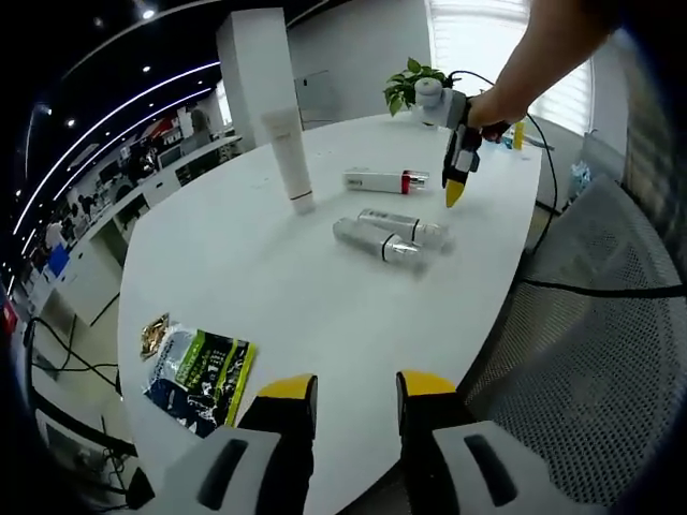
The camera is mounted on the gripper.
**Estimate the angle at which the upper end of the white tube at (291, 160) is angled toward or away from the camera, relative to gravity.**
2° away from the camera

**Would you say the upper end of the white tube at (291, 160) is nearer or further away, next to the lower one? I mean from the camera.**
nearer

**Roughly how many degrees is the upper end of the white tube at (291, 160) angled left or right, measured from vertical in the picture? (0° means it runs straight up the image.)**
14° left

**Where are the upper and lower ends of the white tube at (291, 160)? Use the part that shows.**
(279, 109) and (304, 211)

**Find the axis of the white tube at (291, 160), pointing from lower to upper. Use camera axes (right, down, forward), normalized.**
(-0.16, -0.76, -0.63)

